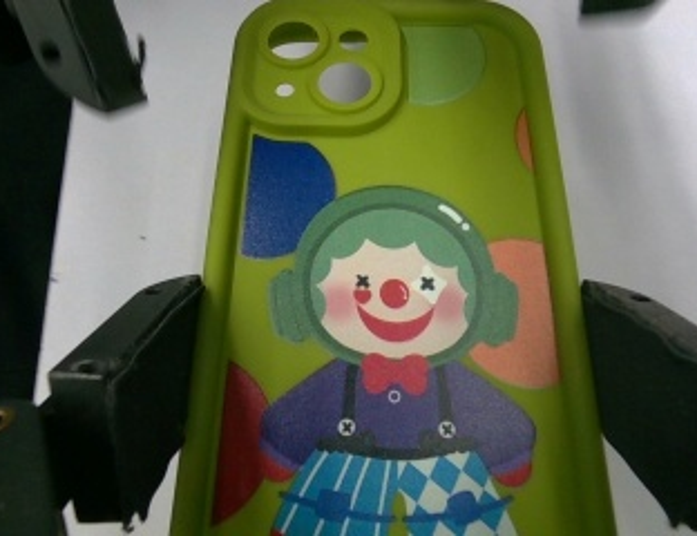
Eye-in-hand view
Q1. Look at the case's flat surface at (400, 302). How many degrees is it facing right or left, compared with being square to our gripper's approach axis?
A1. Left by 1 degree.

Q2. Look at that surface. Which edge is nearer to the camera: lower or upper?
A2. The lower edge.

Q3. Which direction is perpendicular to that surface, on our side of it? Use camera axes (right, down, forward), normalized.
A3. [0.02, -0.33, -0.94]

